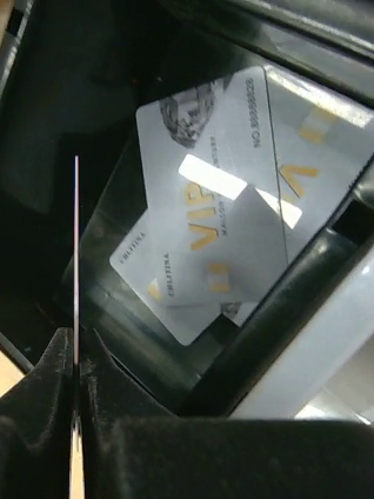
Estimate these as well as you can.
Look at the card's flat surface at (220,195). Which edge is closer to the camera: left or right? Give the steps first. Normal (right, down, forward): [-0.42, 0.06, -0.90]
Result: right
